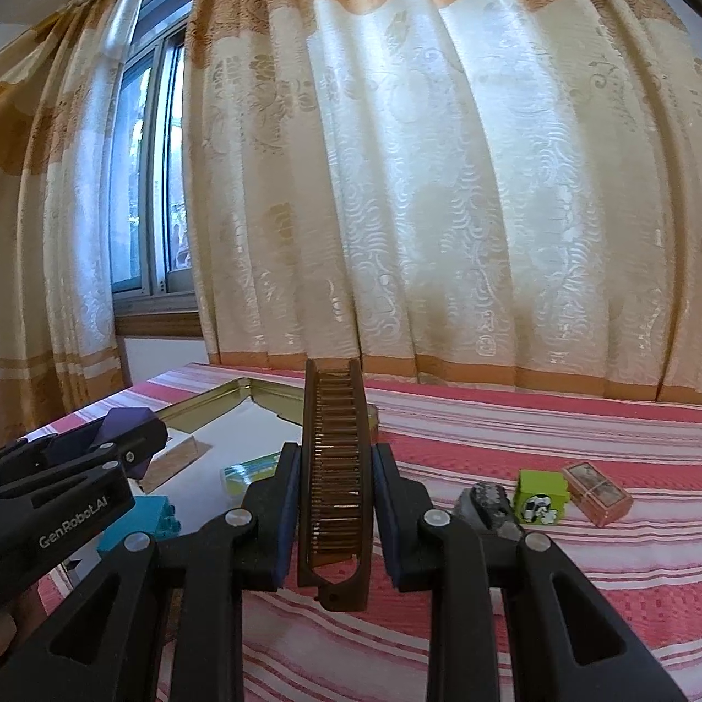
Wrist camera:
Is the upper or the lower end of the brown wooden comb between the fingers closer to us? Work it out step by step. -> Ends: lower (334,610); upper (337,359)
Axis, upper to lower (right, down, forward): (0.02, 0.72, -0.69)
Result: The lower end.
